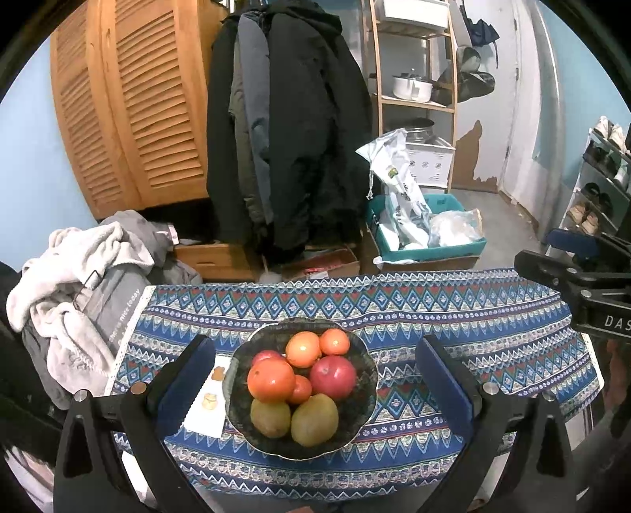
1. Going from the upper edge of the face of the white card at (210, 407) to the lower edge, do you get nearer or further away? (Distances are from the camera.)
nearer
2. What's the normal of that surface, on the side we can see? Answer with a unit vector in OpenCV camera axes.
[-0.03, -0.78, -0.63]
